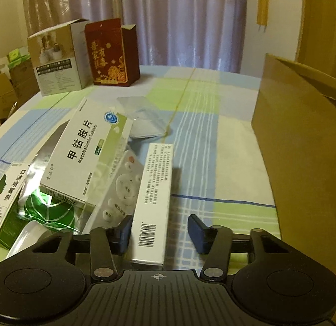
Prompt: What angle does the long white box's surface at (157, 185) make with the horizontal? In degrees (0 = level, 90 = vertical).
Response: 1°.

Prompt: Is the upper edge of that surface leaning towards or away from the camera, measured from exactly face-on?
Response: Away.

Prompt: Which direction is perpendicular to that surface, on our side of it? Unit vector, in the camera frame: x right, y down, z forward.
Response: x=0.01, y=-0.71, z=-0.70

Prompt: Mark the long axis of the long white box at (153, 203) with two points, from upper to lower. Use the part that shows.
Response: (161, 142) and (145, 264)

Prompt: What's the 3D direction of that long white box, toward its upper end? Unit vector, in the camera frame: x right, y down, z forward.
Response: x=0.06, y=-0.66, z=0.75

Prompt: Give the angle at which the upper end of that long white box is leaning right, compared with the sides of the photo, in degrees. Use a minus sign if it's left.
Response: 8

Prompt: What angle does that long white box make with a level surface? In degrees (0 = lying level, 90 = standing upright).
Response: 4°.

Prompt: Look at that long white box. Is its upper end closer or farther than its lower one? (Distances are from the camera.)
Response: Farther.

